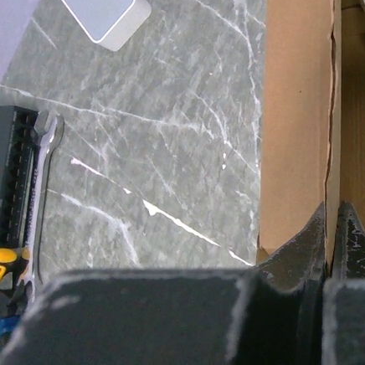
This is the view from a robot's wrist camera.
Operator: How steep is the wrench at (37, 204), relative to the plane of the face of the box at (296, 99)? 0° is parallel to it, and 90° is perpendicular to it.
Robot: 3 degrees.
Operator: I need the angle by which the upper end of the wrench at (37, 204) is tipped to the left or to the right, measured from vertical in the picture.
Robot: Right by 7 degrees.
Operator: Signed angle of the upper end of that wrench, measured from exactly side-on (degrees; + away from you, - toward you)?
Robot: 0
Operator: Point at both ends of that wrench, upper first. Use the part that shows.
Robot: (48, 112) and (25, 303)
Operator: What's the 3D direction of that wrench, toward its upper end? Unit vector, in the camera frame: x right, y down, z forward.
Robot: (0.06, -1.00, 0.06)
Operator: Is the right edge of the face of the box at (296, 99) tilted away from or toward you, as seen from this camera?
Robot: Toward.
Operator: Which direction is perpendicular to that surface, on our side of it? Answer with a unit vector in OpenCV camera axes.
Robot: (-0.63, -0.03, -0.78)
